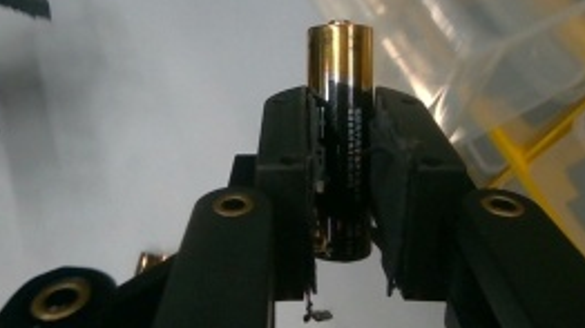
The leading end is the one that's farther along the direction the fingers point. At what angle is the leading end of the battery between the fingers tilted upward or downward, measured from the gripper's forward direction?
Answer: 69 degrees up
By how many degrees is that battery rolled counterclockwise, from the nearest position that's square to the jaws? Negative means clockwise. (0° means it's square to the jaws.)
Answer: 1
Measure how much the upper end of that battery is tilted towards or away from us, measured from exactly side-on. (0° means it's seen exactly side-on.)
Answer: 2 degrees towards
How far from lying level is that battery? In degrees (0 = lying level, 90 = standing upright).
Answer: 24 degrees
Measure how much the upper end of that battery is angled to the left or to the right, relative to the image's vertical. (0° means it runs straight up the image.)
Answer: 1 degree left
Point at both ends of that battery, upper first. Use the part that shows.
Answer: (340, 21) and (345, 259)
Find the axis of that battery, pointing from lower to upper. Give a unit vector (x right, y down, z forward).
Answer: x=-0.02, y=-1.00, z=-0.08
